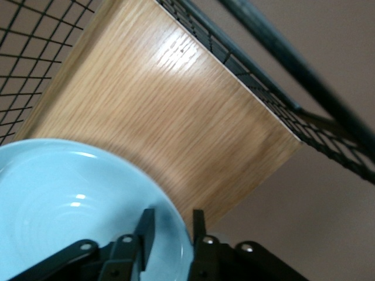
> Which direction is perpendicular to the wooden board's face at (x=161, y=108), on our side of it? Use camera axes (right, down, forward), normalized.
[-0.10, 0.25, -0.96]
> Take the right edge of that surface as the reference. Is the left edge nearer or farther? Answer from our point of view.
Farther
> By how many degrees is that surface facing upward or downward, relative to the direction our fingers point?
Downward by 8°
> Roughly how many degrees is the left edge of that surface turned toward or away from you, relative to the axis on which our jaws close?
Away from me by 6°
